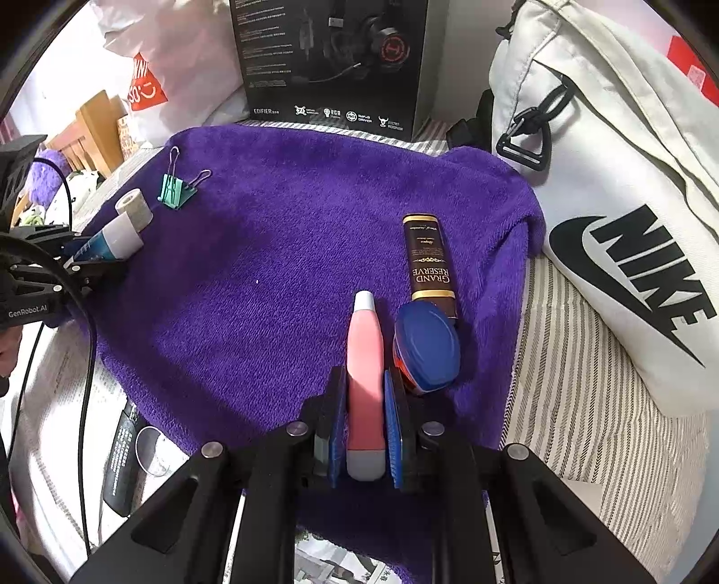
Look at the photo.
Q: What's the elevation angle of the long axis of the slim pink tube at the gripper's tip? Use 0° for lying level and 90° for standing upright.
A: 1°
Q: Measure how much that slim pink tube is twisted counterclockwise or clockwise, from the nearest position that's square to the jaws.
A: Counterclockwise by 2°
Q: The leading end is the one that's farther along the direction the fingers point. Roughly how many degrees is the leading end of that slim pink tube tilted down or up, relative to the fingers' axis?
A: Up by 48°
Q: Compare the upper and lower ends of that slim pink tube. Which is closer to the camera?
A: The lower end
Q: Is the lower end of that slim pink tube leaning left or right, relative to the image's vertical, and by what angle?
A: Right by 1°
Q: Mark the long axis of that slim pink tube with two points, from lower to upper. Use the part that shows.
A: <367, 481> and <363, 290>
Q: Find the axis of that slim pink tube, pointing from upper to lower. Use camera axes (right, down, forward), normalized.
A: x=0.01, y=0.87, z=-0.50
